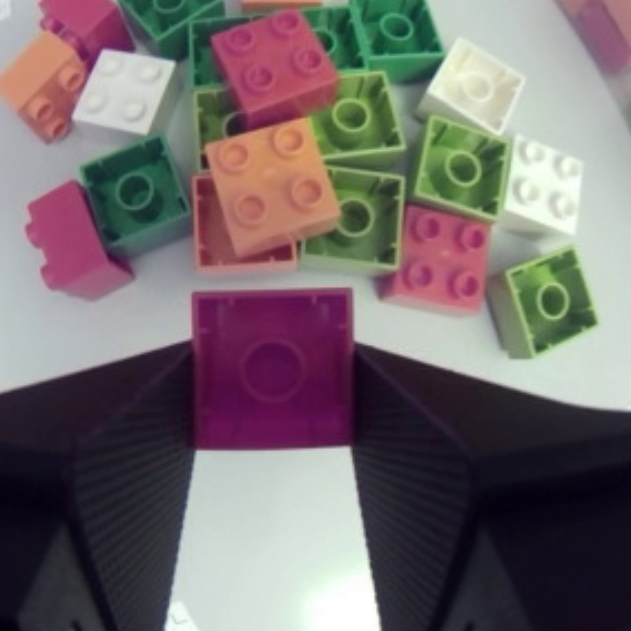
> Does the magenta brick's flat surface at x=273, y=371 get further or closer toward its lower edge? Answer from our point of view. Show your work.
Normal (right, down, forward): [0.07, 0.08, -0.99]
Result: further
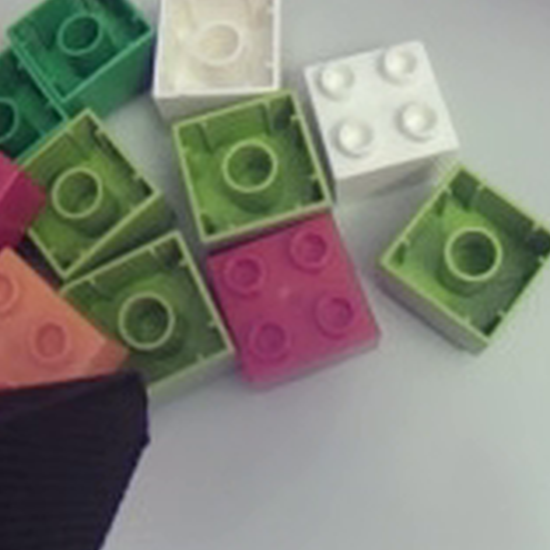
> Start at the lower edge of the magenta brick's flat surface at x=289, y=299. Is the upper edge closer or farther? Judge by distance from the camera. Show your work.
Normal (right, down, forward): [-0.10, -0.25, -0.96]
Result: farther
